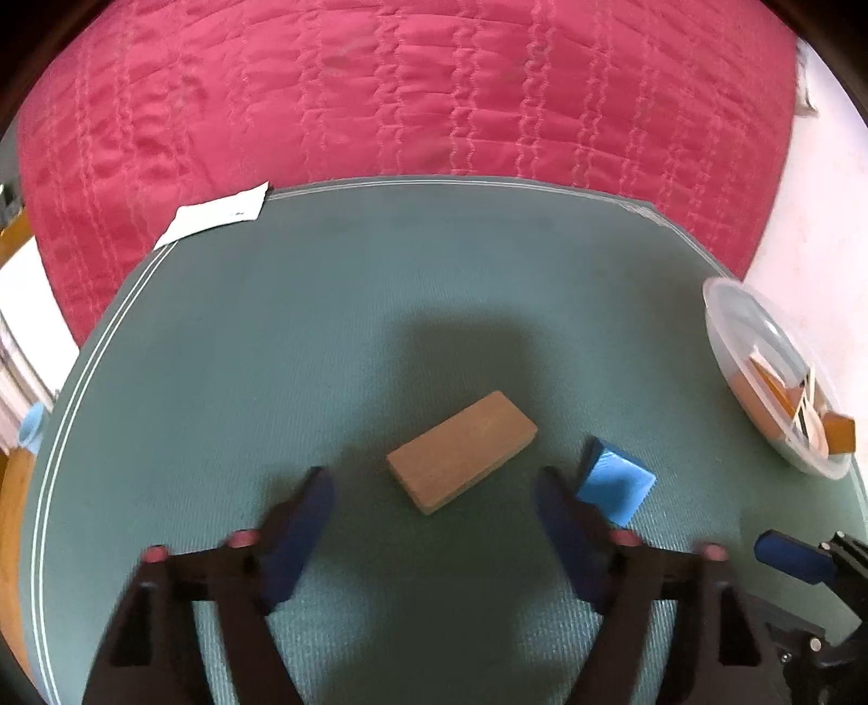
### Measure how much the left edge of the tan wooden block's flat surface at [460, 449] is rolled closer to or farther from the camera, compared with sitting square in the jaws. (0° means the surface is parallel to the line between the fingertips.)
2 degrees closer to the camera

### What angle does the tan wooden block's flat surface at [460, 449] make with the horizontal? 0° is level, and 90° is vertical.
4 degrees

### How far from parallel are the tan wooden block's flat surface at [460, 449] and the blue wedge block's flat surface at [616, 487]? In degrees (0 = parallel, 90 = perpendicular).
36 degrees

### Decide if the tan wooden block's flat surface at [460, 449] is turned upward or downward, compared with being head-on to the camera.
upward

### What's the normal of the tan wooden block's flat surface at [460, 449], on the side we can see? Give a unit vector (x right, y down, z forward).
x=0.05, y=-0.65, z=-0.76

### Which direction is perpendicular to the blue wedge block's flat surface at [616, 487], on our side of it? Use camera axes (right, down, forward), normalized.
x=-0.30, y=-0.16, z=-0.94

